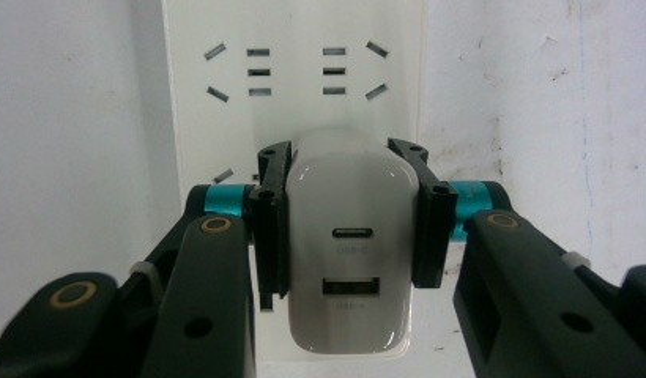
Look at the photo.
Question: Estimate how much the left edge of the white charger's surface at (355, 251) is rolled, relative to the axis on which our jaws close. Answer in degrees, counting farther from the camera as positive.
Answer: 0

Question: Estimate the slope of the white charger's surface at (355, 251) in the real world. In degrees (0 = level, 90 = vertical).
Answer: 4°

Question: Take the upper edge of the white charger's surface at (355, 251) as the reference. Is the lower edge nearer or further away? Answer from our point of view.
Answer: further away

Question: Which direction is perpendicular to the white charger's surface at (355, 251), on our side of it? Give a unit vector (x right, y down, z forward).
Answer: (0.04, 0.28, -0.96)

